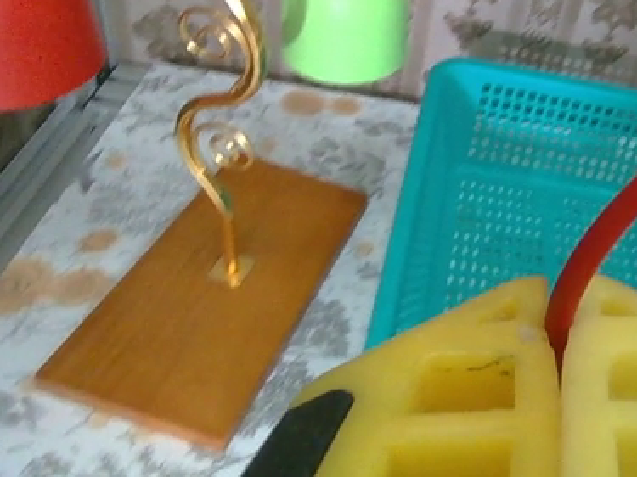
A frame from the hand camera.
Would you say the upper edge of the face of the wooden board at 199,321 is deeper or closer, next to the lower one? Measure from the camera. Deeper.
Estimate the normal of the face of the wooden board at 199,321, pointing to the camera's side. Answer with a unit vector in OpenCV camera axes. x=0.04, y=-0.60, z=-0.80
